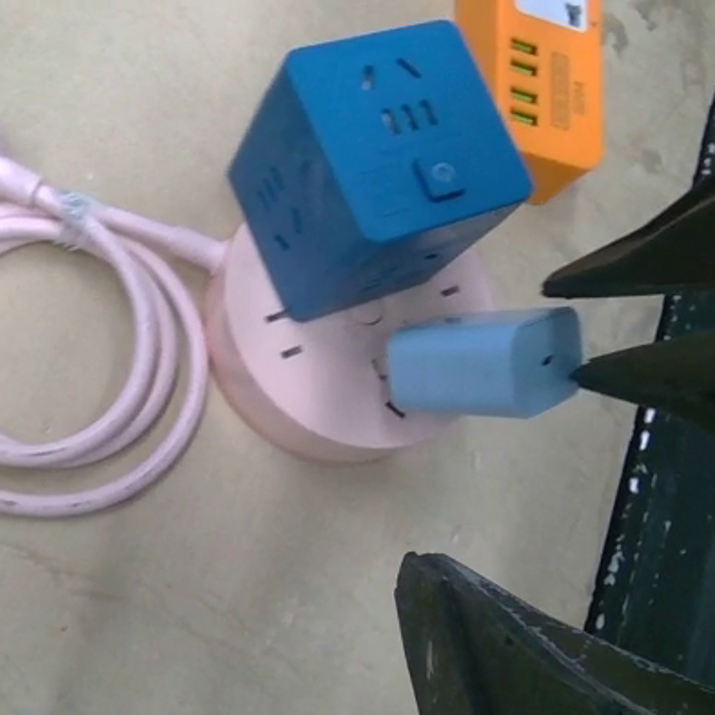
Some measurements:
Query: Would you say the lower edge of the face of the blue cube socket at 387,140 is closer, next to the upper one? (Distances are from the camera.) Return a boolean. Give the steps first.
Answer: Normal (right, down, forward): (0.40, -0.28, -0.87)
Result: true
